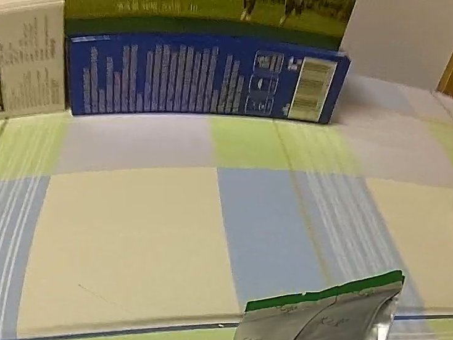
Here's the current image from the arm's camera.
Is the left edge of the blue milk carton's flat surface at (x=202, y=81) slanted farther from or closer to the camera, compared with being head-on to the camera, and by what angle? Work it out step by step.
Normal (right, down, forward): (0.12, 0.54, -0.83)
Result: 5 deg closer
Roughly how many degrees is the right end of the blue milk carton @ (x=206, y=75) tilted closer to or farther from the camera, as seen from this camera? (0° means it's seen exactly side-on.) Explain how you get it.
Ends: right (x=345, y=89); left (x=66, y=79)
Axis, left to right (right, down, forward): (0.99, 0.03, 0.17)
Result: 7 deg farther
